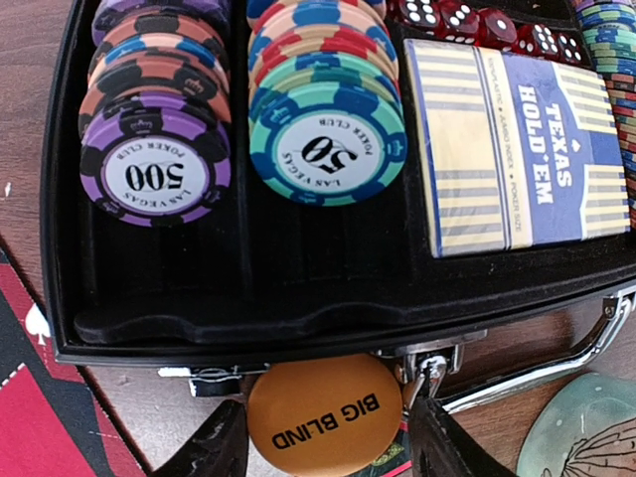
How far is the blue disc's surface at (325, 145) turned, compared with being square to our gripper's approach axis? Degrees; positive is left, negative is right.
-1
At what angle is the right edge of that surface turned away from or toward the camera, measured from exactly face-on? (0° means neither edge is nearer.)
2° away.
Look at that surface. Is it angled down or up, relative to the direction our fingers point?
Down.
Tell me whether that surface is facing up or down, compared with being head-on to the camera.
Down.
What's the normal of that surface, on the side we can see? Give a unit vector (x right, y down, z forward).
x=0.01, y=0.79, z=-0.61
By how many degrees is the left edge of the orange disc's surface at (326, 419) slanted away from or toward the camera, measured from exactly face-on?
8° toward.
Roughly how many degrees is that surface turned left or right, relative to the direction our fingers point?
8° right.
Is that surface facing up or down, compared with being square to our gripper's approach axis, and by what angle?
28° up.
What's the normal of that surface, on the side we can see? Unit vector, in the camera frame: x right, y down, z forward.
x=0.10, y=-0.08, z=-0.99
